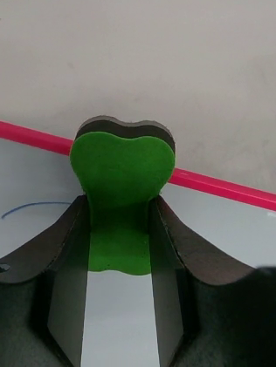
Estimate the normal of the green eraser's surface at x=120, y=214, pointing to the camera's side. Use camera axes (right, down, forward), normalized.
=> [0.01, 0.48, -0.88]
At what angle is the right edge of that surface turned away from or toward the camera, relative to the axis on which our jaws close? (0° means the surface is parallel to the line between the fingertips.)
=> 1° toward
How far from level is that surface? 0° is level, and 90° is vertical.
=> 32°
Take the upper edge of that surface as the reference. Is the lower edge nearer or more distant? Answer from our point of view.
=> more distant
